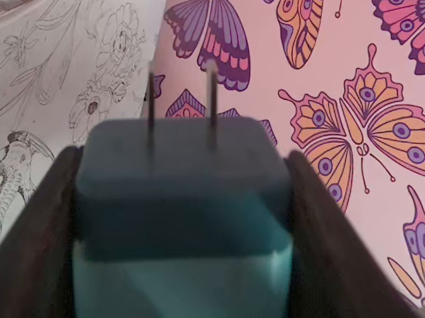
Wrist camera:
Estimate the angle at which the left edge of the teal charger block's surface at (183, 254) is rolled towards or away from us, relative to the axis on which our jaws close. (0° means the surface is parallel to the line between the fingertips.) 0°
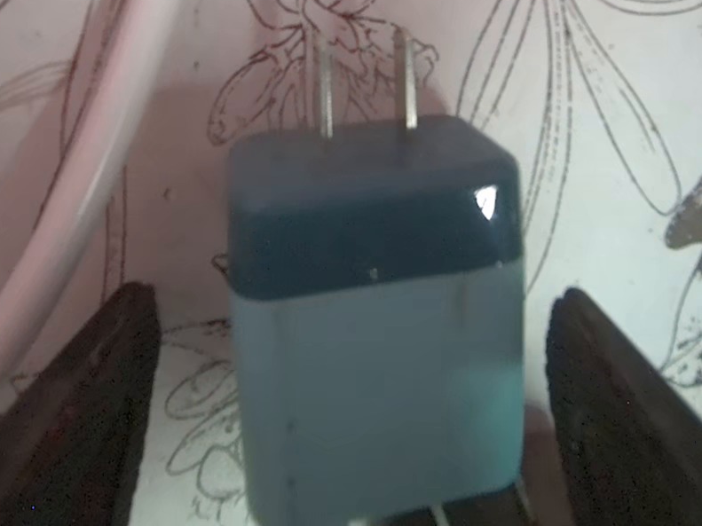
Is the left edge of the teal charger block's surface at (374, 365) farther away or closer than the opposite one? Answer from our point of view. closer
